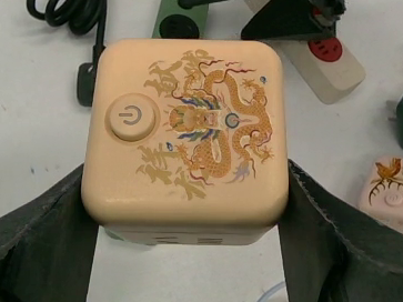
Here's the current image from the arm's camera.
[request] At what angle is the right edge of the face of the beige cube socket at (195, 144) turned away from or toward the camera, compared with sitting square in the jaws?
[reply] 1 degree away
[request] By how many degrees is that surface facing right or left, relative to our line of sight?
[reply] 1 degree left
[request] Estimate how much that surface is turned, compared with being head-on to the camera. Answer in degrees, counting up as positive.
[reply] 11
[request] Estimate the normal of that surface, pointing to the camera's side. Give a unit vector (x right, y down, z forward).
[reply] [0.00, -0.18, -0.98]
